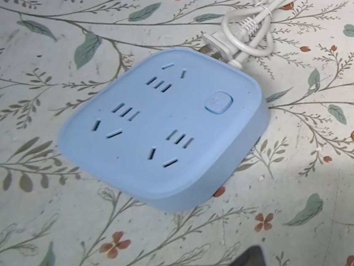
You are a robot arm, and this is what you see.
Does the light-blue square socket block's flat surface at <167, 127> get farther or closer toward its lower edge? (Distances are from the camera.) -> Closer
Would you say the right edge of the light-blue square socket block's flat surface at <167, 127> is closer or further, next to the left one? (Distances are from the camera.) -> Closer
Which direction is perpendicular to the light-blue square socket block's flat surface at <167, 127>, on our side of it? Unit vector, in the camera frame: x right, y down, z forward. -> [-0.38, -0.50, -0.78]
